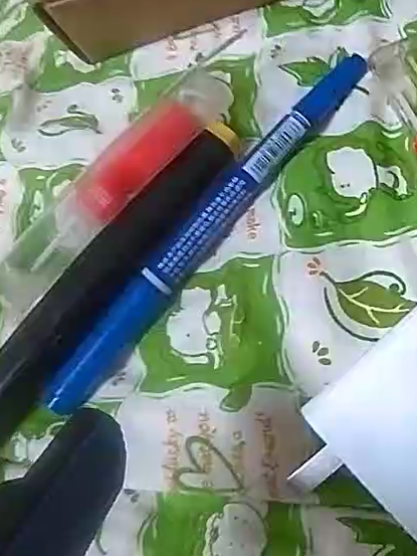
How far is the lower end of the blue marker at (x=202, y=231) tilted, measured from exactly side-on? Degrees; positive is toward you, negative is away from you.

5

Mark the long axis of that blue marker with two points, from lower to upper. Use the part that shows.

(x=53, y=413) and (x=361, y=56)

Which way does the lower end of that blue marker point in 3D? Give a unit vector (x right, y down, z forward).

x=-0.65, y=0.76, z=-0.03

